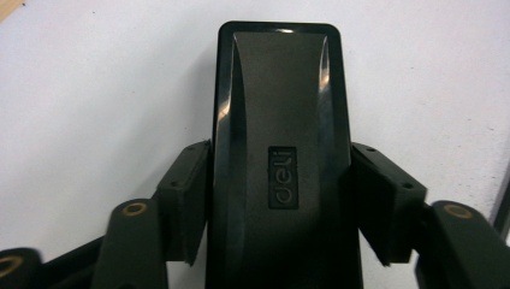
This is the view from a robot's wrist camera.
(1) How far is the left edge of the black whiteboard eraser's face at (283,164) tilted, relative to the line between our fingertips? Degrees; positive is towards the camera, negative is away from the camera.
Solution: 3
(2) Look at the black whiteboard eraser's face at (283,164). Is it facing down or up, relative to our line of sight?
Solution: up
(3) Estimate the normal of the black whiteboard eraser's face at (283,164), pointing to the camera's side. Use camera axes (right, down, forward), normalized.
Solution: x=0.04, y=-0.25, z=-0.97
